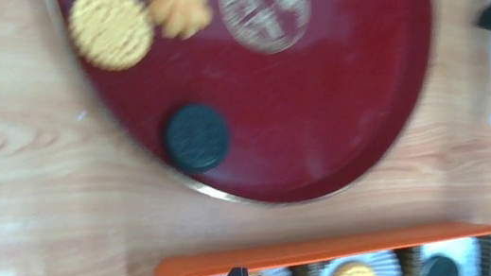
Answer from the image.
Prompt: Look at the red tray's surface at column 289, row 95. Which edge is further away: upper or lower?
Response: Upper.

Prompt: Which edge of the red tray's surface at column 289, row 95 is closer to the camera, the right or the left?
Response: Left.

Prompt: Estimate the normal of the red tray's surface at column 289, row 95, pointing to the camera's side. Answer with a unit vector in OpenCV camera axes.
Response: (0.42, -0.10, -0.90)

